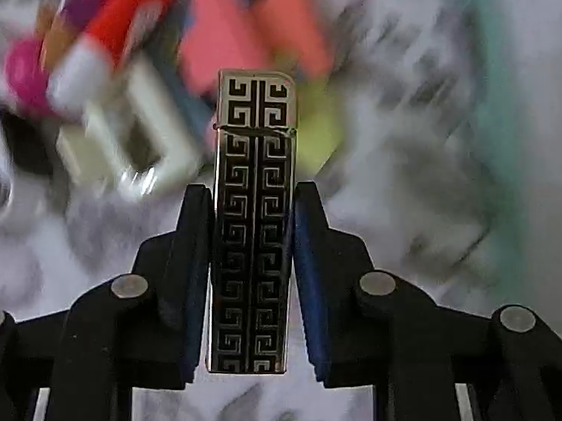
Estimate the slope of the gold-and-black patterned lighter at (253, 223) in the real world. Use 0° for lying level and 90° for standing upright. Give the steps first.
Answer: Ends: upper (262, 71); lower (243, 374)
Axis, lower to upper (right, down, forward): x=0.06, y=-0.99, z=-0.09
Up: x=0.10, y=-0.14, z=-0.99
Result: 13 deg
